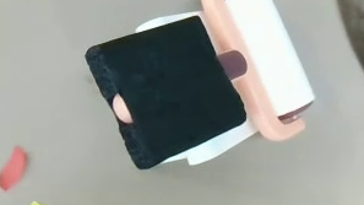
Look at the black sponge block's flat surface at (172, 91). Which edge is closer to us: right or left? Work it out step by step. Normal (right, down, forward): (0.53, -0.27, -0.80)
Result: the left edge
